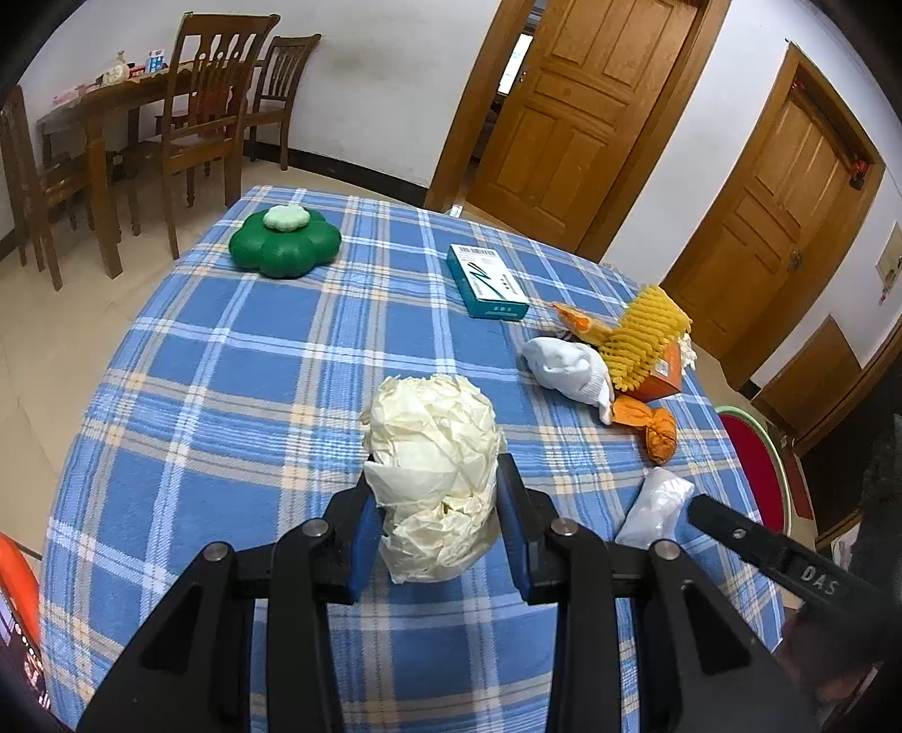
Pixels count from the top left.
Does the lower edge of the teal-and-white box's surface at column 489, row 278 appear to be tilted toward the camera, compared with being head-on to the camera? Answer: Yep.
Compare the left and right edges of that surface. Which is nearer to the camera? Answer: Left.
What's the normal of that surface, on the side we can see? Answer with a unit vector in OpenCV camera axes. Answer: (0.24, -0.67, -0.70)
